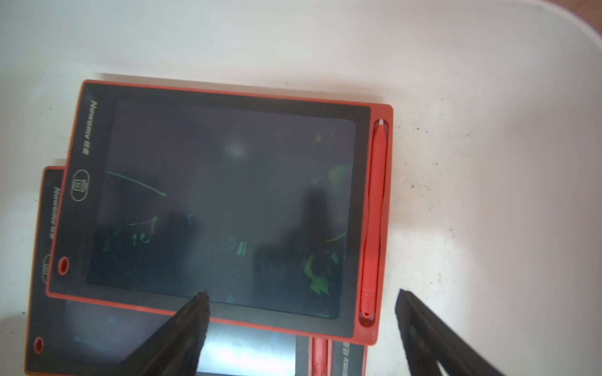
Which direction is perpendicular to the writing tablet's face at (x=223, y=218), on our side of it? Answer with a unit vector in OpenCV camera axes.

(-0.06, -0.11, -0.99)

